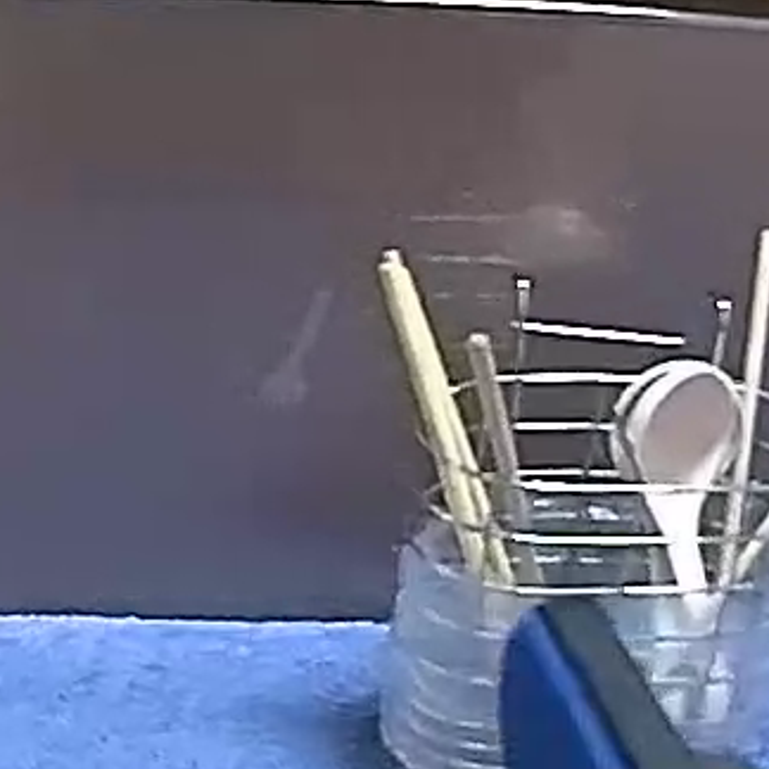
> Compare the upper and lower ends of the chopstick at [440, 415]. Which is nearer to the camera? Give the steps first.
Ends: upper [386, 250]; lower [491, 582]
Axis, lower to upper (right, down, forward): x=-0.31, y=-0.94, z=-0.15
Result: the upper end
